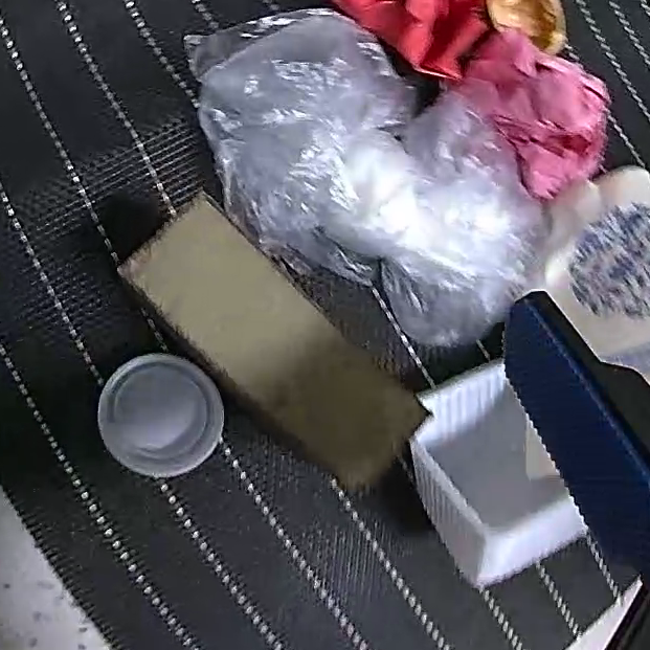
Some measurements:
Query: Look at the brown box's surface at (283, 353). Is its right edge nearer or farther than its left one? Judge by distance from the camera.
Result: farther
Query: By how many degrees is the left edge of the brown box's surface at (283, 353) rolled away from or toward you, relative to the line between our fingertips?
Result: 7° toward me
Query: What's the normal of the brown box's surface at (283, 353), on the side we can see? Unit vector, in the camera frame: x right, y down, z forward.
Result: (0.25, -0.03, -0.97)
